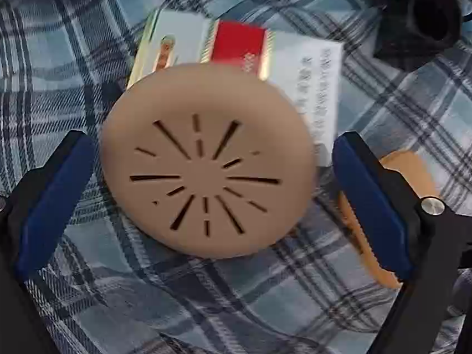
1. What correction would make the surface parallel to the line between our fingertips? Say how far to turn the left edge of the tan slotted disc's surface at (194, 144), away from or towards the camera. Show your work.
Normal (right, down, forward): x=-0.07, y=0.48, z=-0.88
Line between the fingertips: x=1.00, y=-0.01, z=0.08
Result: Turn it towards the camera by 9 deg.
